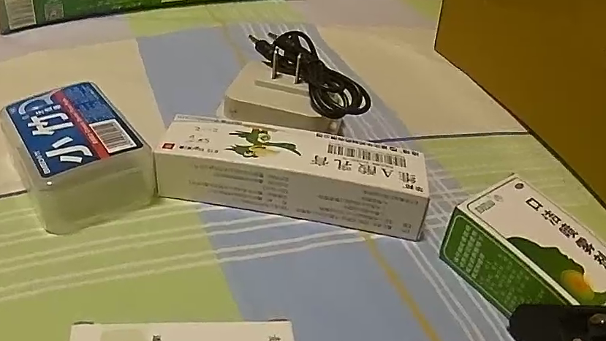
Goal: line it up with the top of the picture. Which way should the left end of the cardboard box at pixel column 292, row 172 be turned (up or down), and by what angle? turn it down by 11 degrees
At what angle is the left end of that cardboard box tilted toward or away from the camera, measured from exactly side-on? away by 3 degrees
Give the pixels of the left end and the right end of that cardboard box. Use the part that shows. column 154, row 150 and column 428, row 203
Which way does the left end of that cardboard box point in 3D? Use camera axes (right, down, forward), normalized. [-0.98, -0.18, 0.03]
